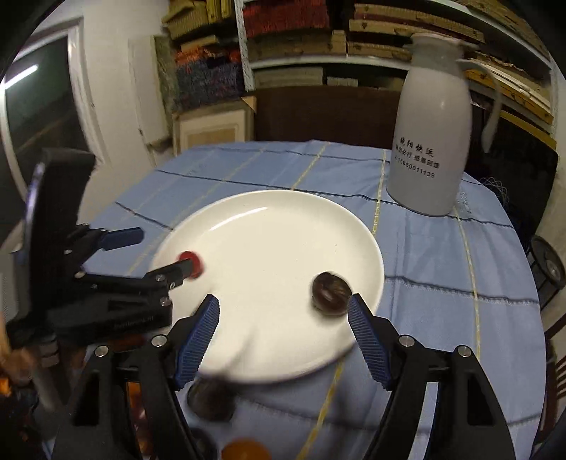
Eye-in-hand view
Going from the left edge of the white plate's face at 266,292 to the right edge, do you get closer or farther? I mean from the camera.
closer

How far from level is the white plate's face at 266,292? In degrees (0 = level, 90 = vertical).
0°

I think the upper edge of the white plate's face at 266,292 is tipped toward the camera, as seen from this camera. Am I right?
no

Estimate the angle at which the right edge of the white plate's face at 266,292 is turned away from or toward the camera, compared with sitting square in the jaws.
toward by 5°

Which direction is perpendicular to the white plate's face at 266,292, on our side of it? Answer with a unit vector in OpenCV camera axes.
[-0.09, -0.76, -0.65]

